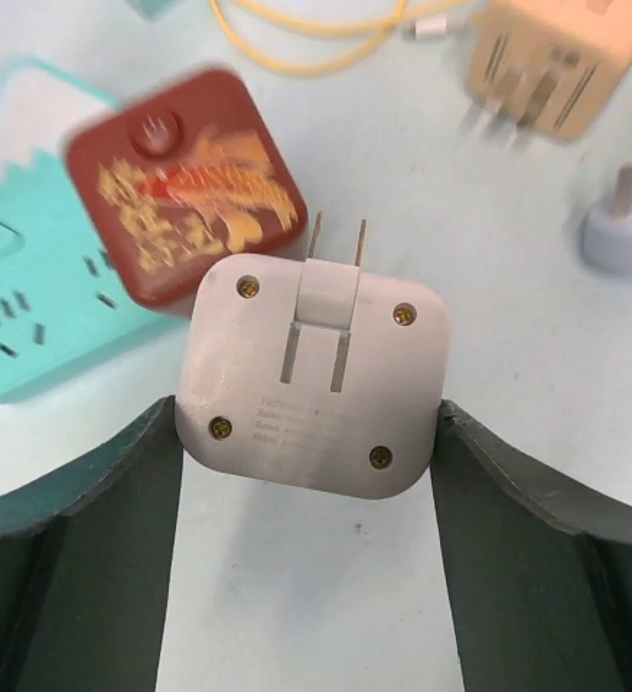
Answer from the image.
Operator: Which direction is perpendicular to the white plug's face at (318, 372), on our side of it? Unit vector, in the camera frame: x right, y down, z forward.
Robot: x=-0.01, y=-0.15, z=-0.99
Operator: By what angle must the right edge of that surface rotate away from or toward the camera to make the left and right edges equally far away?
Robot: 0°
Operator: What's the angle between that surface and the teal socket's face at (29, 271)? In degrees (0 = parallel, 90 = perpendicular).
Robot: 6°
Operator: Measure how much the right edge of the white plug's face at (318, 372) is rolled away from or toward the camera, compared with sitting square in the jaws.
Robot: 0°
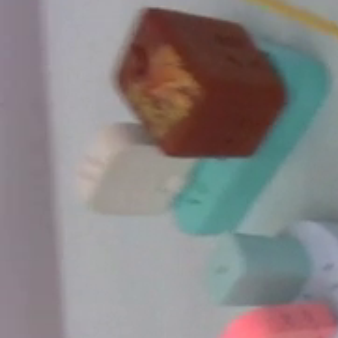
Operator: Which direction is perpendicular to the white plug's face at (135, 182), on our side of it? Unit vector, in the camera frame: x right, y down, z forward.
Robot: x=0.36, y=0.73, z=-0.58
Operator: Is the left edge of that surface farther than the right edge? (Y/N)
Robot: N
